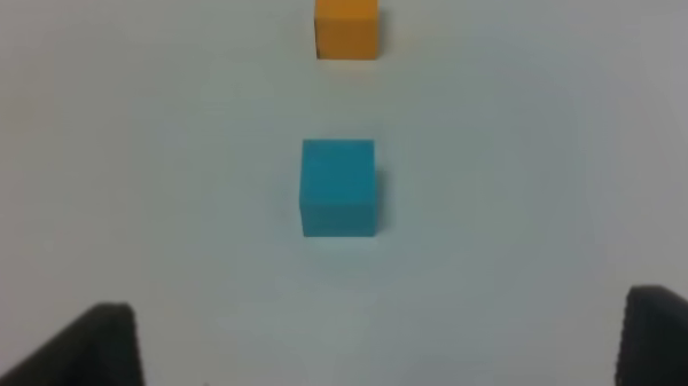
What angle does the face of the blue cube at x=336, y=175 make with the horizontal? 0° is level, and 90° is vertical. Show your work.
Normal (right, down, forward): x=0.02, y=-0.47, z=-0.88
Up: x=0.00, y=-0.54, z=-0.84
Result: 4 degrees
